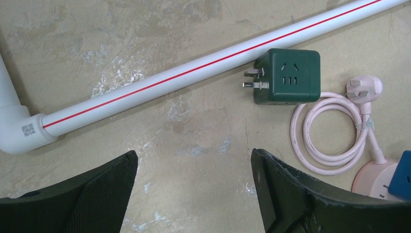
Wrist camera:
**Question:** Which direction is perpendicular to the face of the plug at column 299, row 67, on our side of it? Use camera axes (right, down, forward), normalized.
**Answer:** [0.09, -0.02, -1.00]

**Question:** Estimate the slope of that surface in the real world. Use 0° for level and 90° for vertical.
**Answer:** 0 degrees

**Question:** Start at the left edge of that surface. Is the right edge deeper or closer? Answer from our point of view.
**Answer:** Deeper

